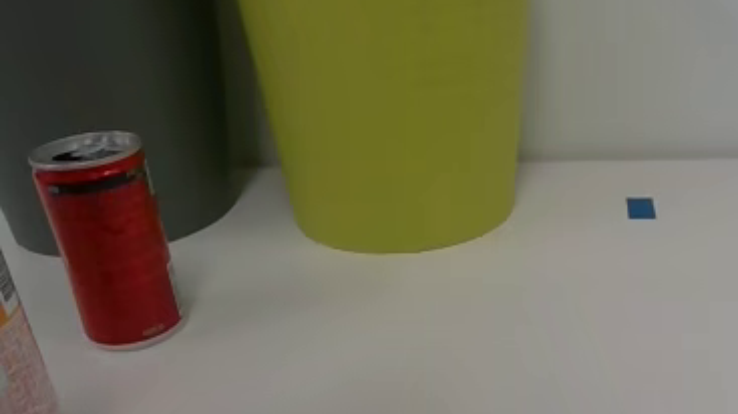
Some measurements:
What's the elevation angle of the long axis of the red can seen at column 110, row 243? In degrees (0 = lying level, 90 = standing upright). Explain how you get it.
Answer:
Ends: upper column 77, row 135; lower column 142, row 346
Axis, lower to upper (right, down, forward): (-0.10, -0.92, -0.39)
Up: (-0.09, -0.92, -0.38)
Result: 89 degrees
